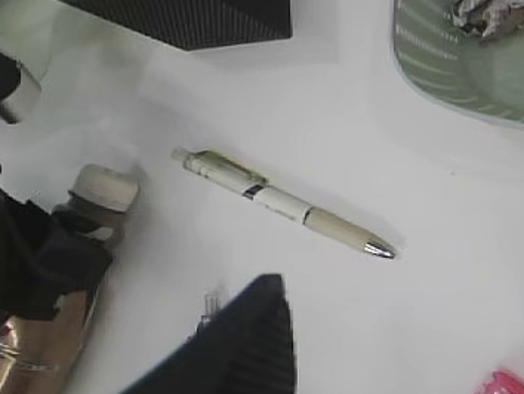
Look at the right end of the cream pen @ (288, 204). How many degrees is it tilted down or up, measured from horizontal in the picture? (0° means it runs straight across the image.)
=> down by 27 degrees
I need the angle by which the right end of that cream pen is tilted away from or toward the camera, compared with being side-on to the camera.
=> toward by 24 degrees
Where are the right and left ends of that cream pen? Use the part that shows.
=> (393, 258) and (175, 147)
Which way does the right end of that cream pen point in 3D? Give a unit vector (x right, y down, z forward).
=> [0.80, 0.43, -0.43]
